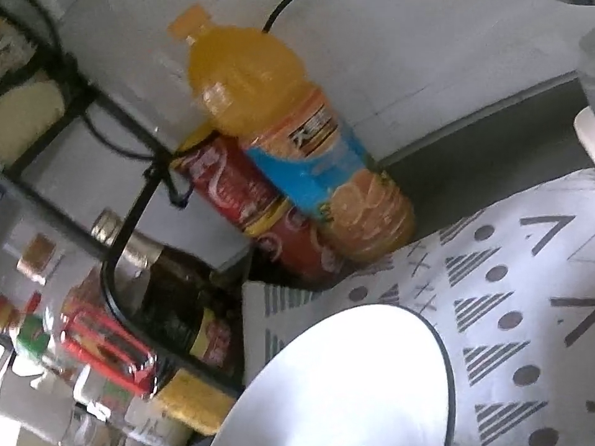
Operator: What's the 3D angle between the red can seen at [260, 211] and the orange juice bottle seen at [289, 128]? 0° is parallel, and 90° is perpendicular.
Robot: 4 degrees
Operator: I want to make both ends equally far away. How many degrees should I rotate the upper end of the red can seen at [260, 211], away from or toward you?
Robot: turn it 13 degrees away from me
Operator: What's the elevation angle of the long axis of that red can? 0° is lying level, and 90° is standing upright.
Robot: 81 degrees
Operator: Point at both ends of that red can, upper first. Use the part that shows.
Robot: [193, 142] and [328, 281]
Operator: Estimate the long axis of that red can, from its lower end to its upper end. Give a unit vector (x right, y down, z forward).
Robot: (-0.65, -0.71, -0.28)
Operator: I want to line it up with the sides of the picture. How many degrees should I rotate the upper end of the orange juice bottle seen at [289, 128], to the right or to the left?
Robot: turn it 40 degrees right
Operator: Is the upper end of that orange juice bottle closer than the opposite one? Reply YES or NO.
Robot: YES
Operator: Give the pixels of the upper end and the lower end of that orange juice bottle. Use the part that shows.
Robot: [186, 10] and [390, 255]
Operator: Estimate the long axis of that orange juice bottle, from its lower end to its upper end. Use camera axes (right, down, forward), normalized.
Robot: (-0.62, -0.70, -0.34)
